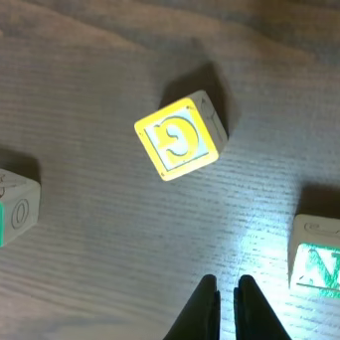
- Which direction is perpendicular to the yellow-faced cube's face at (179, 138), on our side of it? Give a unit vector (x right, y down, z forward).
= [-0.30, 0.32, -0.90]
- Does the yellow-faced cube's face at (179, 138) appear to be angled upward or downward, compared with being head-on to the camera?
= Down.
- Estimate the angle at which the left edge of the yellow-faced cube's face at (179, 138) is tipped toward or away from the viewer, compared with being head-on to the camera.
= 16 degrees away.
